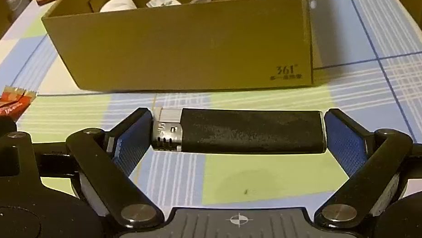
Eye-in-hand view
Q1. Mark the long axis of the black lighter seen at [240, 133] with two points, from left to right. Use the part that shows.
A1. [154, 128] and [326, 134]

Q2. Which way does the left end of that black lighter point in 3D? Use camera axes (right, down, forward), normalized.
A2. (-1.00, -0.05, 0.07)

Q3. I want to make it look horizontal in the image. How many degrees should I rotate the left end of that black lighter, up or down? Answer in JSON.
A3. {"turn": "down", "degrees": 2}

